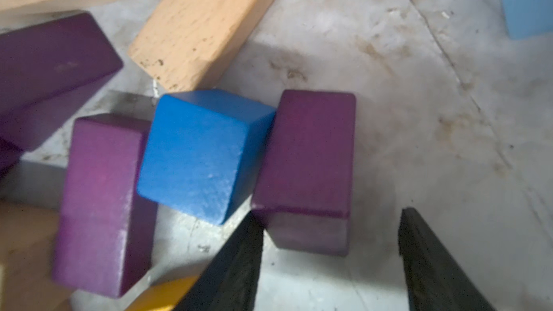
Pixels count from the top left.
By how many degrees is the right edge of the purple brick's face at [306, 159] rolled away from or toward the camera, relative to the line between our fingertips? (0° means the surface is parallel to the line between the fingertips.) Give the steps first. Normal (right, down, forward): x=-0.19, y=-0.44, z=-0.88
Line between the fingertips: x=0.98, y=0.04, z=-0.20
Result: 1 degree toward the camera.
